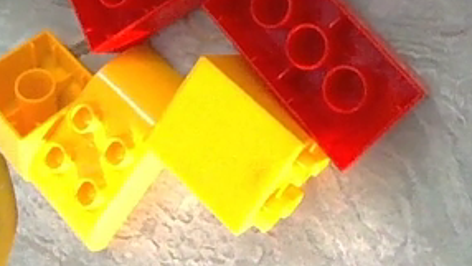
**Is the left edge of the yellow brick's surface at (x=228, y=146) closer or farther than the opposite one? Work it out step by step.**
Normal (right, down, forward): (-0.39, 0.10, -0.91)
Result: farther

